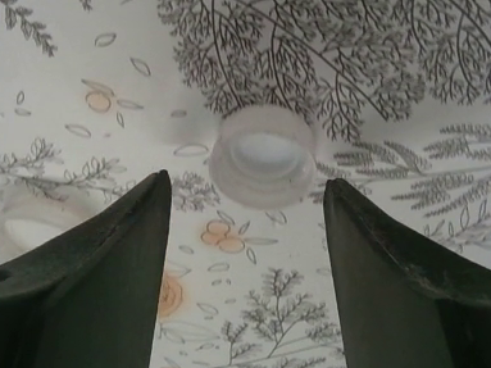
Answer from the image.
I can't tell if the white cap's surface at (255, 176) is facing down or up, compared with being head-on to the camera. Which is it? down
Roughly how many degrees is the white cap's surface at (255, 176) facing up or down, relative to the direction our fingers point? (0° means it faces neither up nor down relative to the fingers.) up by 19°
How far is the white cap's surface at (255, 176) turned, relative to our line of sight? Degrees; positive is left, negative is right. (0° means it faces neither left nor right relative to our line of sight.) 1
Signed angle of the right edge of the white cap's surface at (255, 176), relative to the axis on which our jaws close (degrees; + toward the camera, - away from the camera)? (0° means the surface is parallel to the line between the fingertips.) 1
